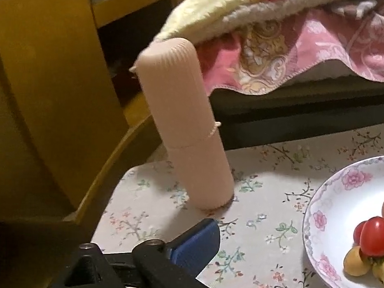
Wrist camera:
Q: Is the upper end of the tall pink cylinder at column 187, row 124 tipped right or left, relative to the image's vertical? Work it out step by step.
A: Ends: upper column 162, row 40; lower column 219, row 207
Result: Left
